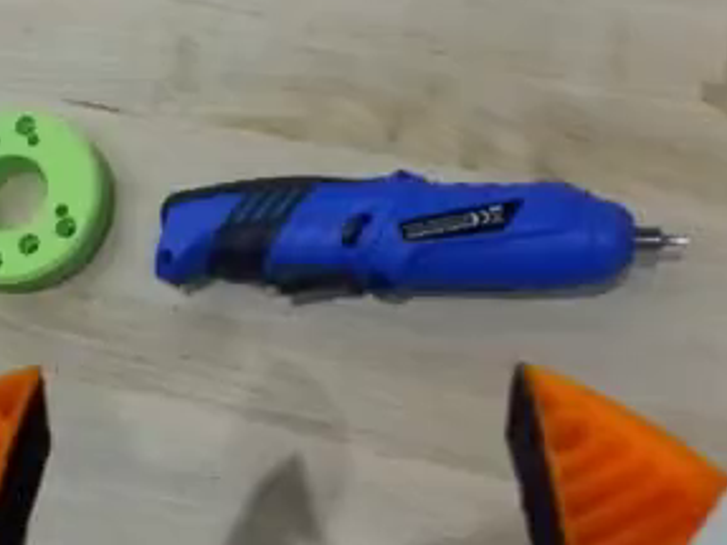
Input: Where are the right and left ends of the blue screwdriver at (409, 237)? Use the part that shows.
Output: (686, 250) and (156, 226)
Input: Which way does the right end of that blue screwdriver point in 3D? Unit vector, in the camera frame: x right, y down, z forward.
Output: x=1.00, y=0.06, z=-0.06
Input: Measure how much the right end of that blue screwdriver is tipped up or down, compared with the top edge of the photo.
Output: down by 3 degrees
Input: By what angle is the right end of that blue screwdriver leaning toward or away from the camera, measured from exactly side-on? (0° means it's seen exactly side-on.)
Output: toward by 1 degree
